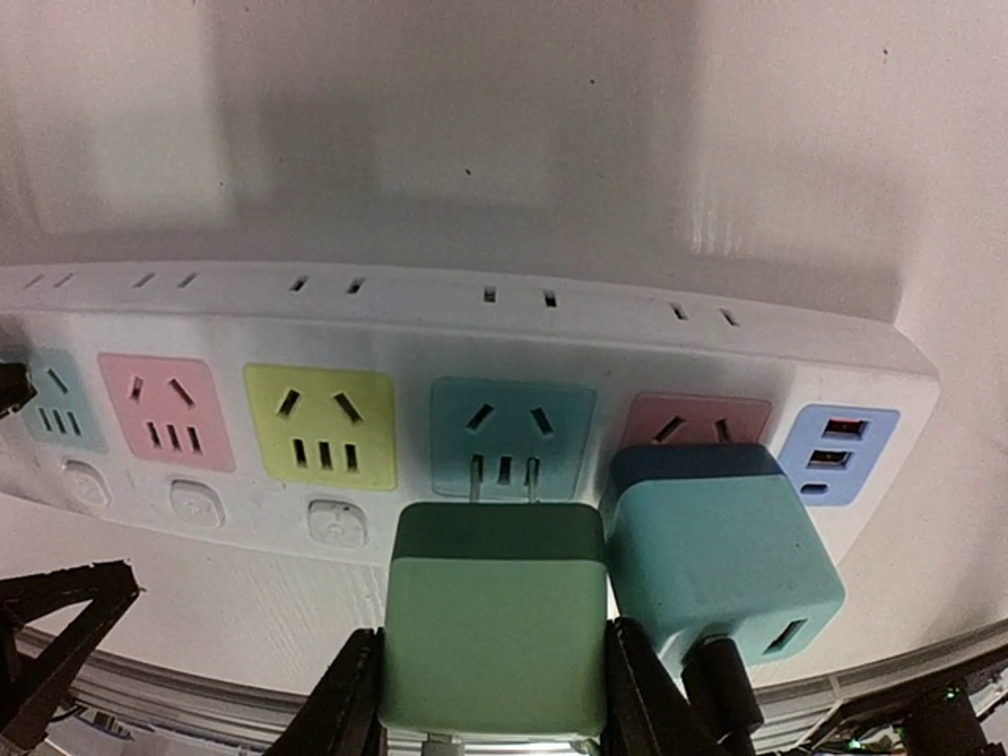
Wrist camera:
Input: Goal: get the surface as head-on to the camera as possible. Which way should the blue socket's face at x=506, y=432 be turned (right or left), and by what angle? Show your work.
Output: Normal (right, down, forward): (0.00, 0.54, -0.84)
Result: 0 degrees
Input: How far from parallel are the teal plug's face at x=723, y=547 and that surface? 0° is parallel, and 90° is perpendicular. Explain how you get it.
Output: Normal (right, down, forward): (0.02, -0.76, -0.64)
Other normal: (0.00, 0.54, -0.84)
Result: 82 degrees
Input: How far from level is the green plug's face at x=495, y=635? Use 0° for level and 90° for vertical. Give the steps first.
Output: Normal (right, down, forward): (-0.03, -0.65, -0.76)
Up: (0.00, 0.54, -0.84)
Result: 73 degrees
